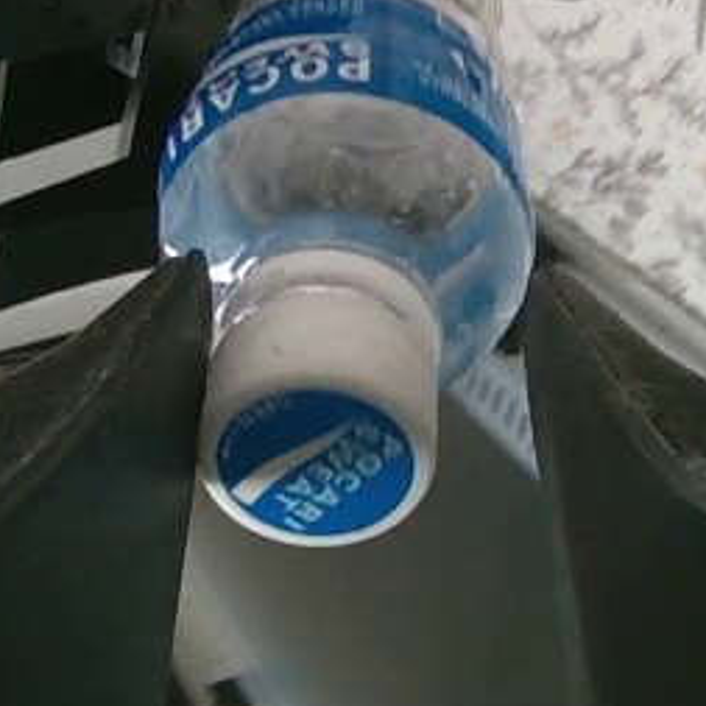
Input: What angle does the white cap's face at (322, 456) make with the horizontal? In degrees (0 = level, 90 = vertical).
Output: 55°
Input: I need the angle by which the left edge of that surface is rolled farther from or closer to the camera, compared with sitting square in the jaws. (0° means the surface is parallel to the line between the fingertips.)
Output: farther from the camera by 2°
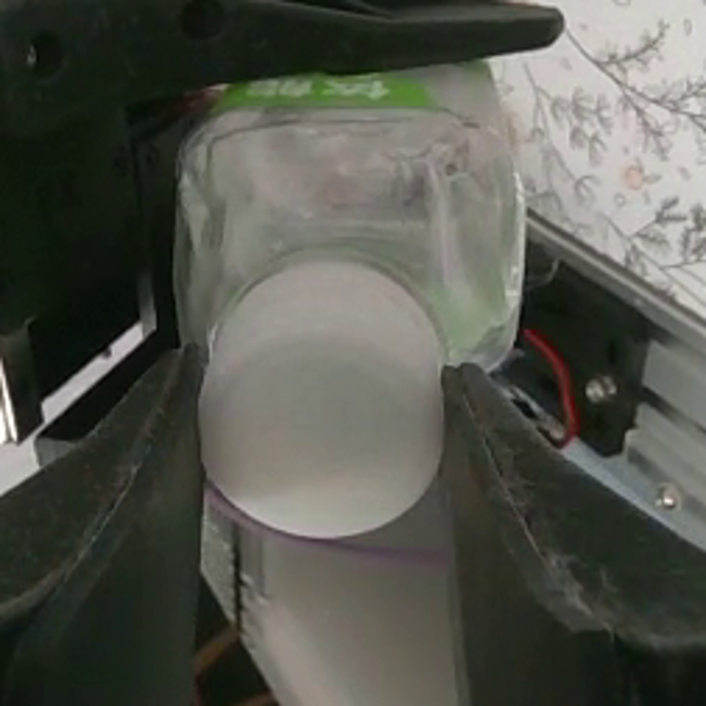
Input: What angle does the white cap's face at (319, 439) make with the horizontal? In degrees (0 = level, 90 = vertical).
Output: 66°
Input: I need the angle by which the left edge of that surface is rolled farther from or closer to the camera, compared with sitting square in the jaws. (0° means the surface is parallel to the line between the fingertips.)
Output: closer to the camera by 3°
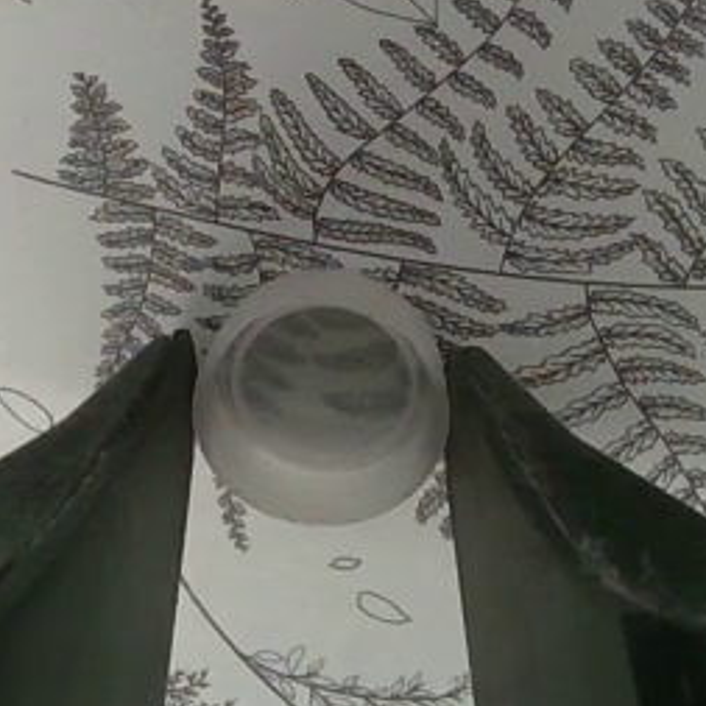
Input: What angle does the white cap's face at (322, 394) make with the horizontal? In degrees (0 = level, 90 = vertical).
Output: 16°
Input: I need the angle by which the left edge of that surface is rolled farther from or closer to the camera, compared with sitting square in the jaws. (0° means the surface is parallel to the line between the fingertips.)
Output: farther from the camera by 2°
